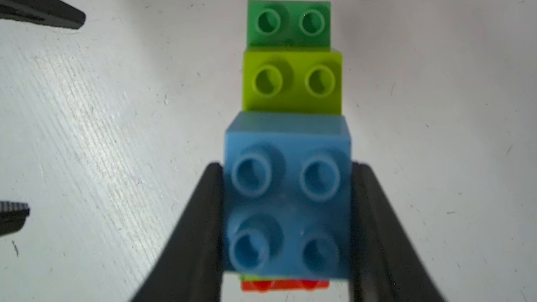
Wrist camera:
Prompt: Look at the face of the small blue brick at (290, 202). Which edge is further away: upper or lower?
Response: lower

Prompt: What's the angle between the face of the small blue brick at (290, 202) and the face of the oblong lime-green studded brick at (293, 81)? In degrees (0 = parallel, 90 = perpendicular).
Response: 4 degrees

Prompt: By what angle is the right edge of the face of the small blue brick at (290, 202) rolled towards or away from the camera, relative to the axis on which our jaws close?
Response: 1 degree away

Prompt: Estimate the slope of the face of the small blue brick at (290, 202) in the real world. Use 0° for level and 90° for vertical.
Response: 3 degrees

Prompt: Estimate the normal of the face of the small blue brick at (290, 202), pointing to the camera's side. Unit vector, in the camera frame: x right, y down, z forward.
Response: [-0.04, 0.31, -0.95]

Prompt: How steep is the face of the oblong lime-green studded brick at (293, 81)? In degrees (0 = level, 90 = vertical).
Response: 7 degrees

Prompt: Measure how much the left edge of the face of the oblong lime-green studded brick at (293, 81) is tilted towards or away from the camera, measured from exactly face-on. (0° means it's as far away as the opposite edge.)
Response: 2 degrees away

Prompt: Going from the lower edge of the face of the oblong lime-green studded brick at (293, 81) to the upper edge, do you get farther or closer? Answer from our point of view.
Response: closer

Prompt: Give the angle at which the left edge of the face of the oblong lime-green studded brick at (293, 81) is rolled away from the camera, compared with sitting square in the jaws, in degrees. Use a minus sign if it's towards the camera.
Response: 3

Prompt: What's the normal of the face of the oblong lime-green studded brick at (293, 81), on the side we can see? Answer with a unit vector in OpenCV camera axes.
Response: [-0.10, 0.36, -0.93]

